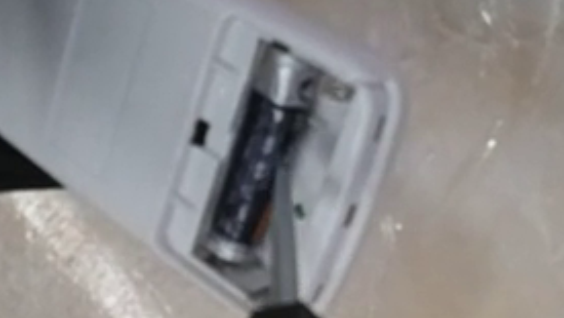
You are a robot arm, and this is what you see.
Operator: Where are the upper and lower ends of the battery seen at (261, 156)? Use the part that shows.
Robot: (297, 52) and (224, 262)
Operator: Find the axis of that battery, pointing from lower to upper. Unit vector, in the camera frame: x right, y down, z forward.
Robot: [0.31, -0.87, -0.38]
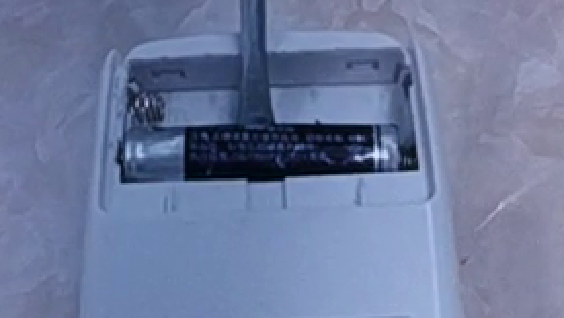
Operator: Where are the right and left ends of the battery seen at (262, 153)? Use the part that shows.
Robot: (402, 148) and (121, 157)
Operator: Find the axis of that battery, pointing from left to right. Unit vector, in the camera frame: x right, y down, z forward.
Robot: [1.00, -0.03, 0.08]
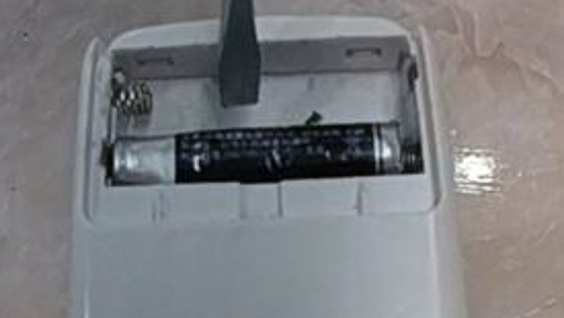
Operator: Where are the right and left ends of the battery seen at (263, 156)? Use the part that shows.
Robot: (419, 146) and (107, 164)
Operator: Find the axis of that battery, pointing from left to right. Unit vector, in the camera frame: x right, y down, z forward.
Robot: [1.00, -0.06, -0.02]
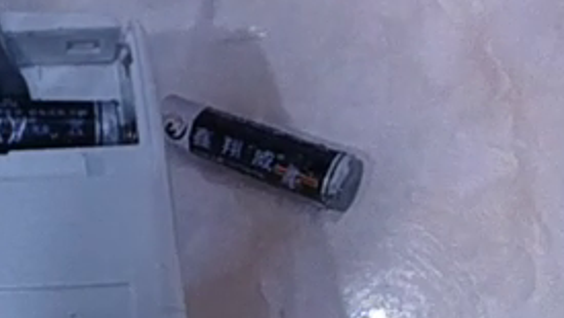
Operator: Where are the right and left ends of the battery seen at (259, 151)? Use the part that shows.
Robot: (357, 191) and (160, 112)
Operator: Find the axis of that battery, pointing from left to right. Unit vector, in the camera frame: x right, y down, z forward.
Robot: [0.87, 0.34, -0.35]
